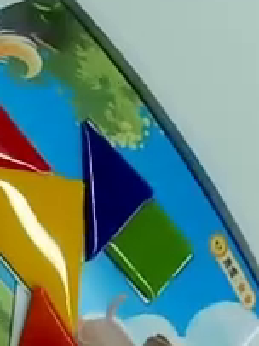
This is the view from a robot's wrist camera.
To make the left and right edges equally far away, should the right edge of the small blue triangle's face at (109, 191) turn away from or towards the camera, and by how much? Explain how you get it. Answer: Normal (right, down, forward): (0.42, -0.28, -0.86)
Result: turn it 23° towards the camera
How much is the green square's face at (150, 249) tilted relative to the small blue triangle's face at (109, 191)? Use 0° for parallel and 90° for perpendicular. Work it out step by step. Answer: Normal (right, down, forward): (0.43, -0.27, -0.86)
Other normal: (0.42, -0.28, -0.86)
Result: 1°
